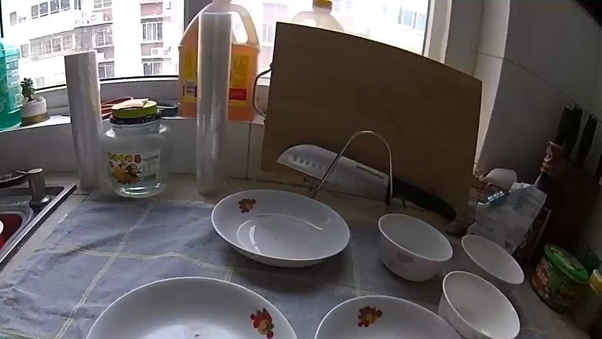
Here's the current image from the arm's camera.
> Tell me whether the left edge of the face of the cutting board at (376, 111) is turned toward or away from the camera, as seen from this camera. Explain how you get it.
Normal (right, down, forward): (0.08, 0.03, -1.00)
Result: Toward.
